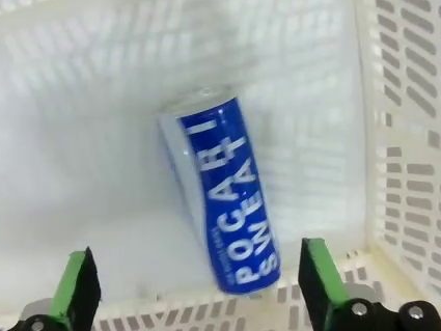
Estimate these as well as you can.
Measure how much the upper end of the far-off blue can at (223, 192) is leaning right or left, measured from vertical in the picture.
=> left by 17 degrees
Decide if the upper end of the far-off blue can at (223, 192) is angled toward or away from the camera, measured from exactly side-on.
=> toward
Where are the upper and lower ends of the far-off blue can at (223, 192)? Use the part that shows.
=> (191, 94) and (252, 291)
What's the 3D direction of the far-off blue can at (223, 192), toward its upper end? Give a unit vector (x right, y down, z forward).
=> (-0.28, -0.91, -0.30)
